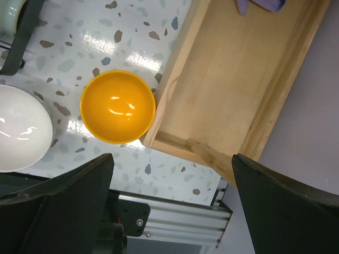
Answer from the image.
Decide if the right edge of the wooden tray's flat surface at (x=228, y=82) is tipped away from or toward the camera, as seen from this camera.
away
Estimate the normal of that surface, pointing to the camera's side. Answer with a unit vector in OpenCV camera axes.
[0.27, 0.20, -0.94]
